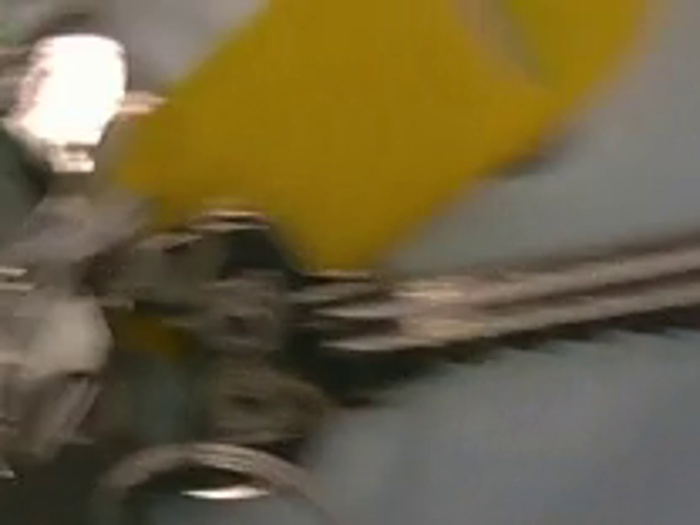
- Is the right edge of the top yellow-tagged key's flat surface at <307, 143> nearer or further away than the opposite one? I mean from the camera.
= nearer
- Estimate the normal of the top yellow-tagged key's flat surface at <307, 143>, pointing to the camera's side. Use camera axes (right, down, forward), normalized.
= (-0.12, 0.07, -0.99)
